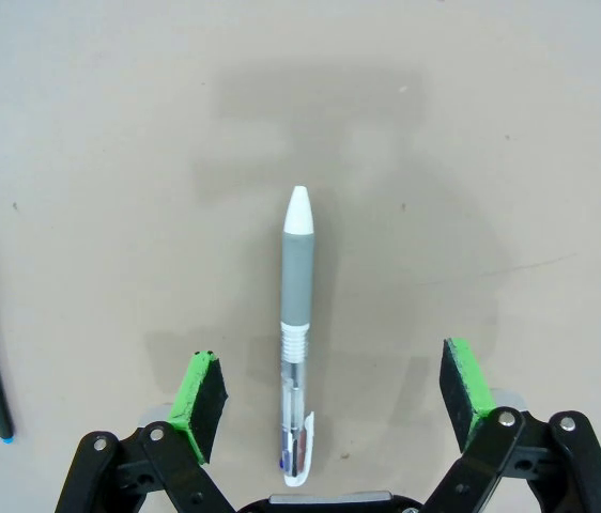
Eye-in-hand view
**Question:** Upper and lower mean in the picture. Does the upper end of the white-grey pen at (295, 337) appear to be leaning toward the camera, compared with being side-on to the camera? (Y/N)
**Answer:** Y

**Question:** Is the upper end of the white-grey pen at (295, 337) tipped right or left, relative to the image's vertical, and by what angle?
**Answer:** Right by 1 degree

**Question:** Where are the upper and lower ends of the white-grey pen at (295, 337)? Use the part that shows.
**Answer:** (299, 186) and (293, 487)

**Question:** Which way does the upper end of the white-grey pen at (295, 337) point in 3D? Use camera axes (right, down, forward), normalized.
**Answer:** (0.03, -0.96, -0.29)

